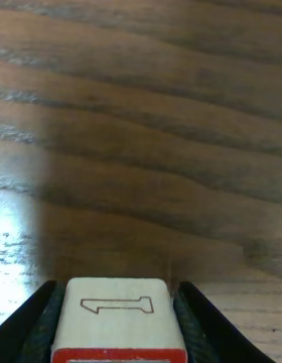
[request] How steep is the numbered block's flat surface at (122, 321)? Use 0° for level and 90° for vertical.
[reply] 85 deg.
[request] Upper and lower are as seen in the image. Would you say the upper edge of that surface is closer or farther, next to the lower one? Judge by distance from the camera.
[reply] Farther.
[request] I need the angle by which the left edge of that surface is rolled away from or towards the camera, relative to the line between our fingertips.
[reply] Away by 3 deg.
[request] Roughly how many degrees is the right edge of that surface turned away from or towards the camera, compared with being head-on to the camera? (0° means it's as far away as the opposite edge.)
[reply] Towards by 3 deg.
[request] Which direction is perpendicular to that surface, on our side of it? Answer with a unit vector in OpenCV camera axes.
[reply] (-0.02, -0.95, -0.31)
